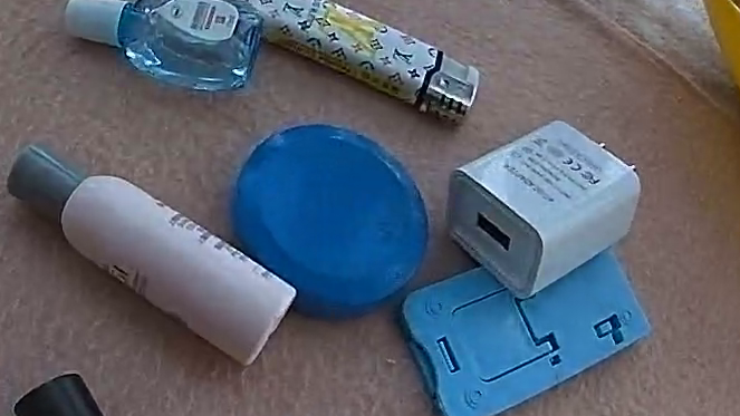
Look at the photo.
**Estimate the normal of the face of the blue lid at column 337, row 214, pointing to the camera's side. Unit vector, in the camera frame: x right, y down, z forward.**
(0.32, -0.48, -0.82)

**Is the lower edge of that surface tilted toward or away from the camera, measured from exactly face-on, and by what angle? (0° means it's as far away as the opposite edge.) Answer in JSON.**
{"direction": "toward", "degrees": 29}

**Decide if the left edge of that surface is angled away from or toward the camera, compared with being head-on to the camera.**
Toward

